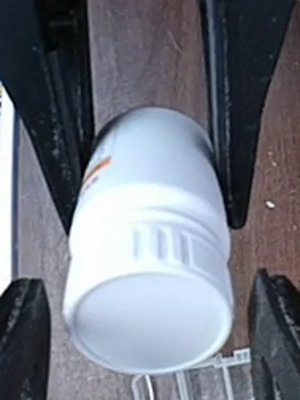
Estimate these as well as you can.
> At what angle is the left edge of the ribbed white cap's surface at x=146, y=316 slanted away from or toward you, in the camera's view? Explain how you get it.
Normal (right, down, forward): x=0.02, y=0.56, z=-0.83
Result: 2 deg toward
